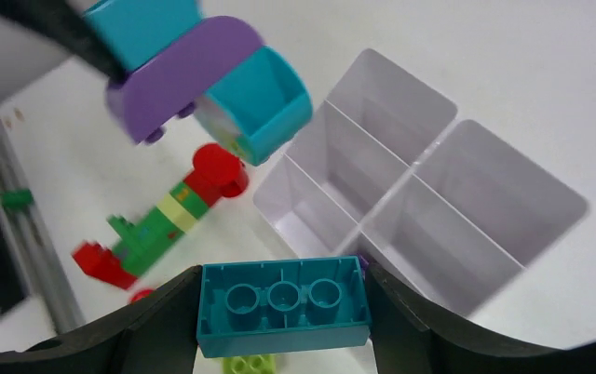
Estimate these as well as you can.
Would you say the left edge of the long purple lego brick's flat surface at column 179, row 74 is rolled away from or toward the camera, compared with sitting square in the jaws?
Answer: Toward
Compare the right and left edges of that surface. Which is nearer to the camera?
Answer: Left
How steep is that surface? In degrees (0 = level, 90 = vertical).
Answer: 68 degrees
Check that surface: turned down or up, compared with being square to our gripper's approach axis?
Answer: Up
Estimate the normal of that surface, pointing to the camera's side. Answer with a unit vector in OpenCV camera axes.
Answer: (0.56, 0.35, -0.75)
